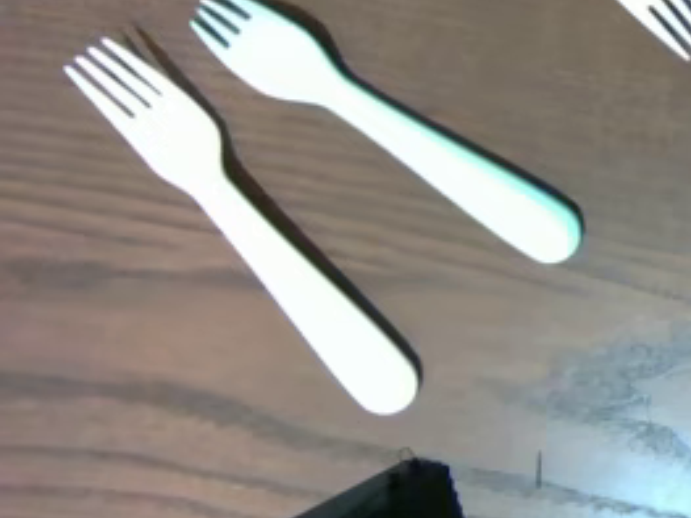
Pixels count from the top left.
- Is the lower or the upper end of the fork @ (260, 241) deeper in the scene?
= upper
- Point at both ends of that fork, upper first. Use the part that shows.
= (92, 45) and (403, 408)
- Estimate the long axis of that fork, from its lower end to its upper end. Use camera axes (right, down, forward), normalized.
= (-0.58, -0.78, 0.24)
